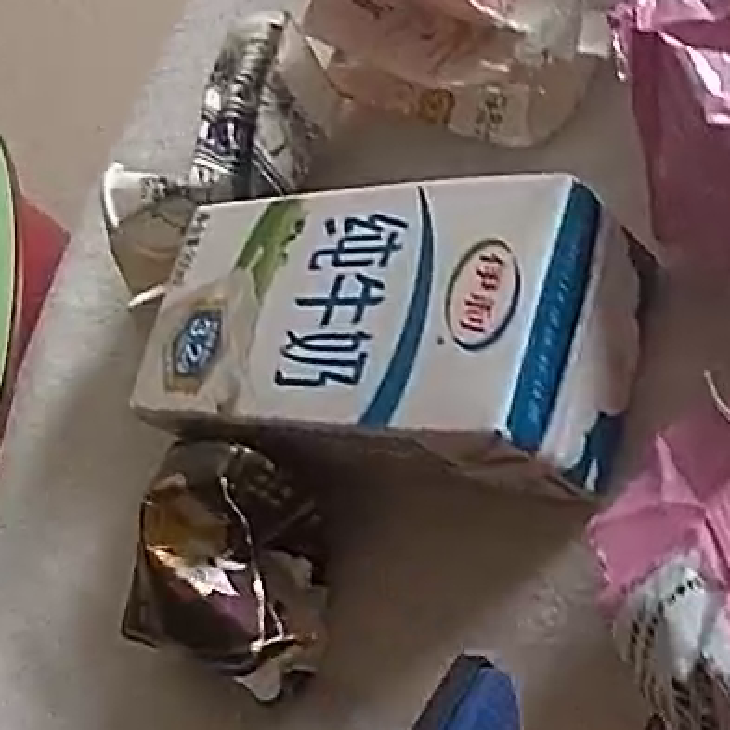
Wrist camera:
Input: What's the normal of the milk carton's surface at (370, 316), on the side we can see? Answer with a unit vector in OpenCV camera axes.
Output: (-0.63, -0.38, -0.68)
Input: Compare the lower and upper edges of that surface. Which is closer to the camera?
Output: lower
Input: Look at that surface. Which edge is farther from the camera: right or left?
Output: left
